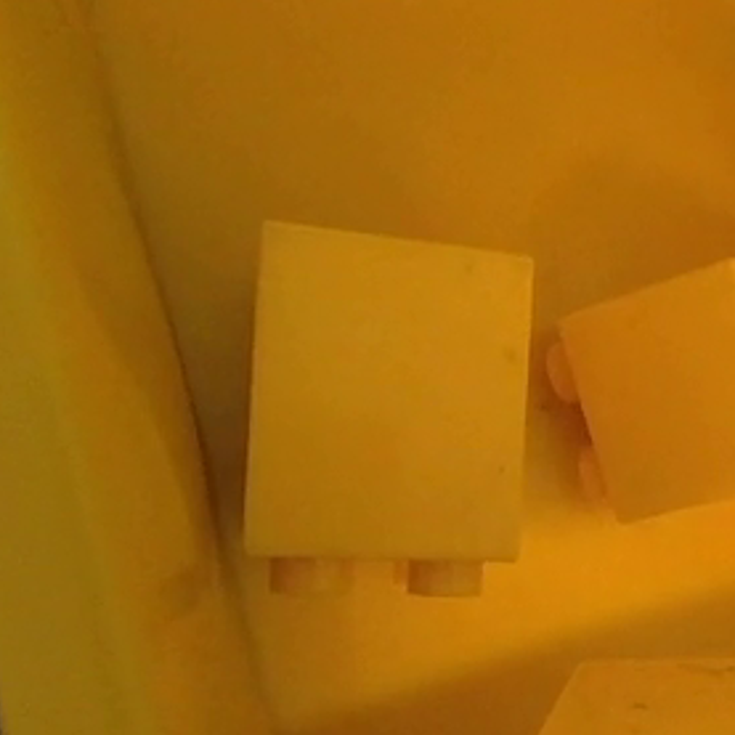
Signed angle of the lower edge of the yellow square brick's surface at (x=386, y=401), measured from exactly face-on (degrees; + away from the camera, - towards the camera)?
-5

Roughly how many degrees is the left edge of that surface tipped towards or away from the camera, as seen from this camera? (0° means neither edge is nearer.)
3 degrees towards

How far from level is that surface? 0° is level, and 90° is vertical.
2 degrees

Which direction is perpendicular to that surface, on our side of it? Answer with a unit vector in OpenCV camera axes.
(0.04, -0.13, -0.99)

